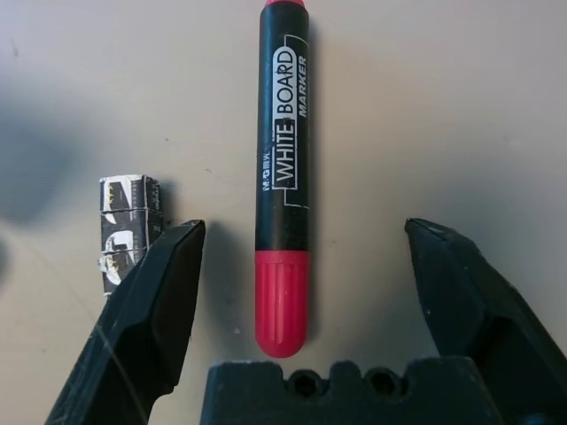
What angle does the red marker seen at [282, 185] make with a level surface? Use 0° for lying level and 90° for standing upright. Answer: 1 degree.
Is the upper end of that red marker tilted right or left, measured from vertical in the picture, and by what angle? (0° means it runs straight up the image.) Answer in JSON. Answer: {"direction": "right", "degrees": 1}
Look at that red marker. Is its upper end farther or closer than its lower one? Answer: Farther.
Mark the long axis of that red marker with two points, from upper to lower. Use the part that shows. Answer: [284, 0] and [280, 357]
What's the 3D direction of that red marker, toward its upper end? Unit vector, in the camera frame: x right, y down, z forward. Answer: (0.01, -0.99, 0.16)
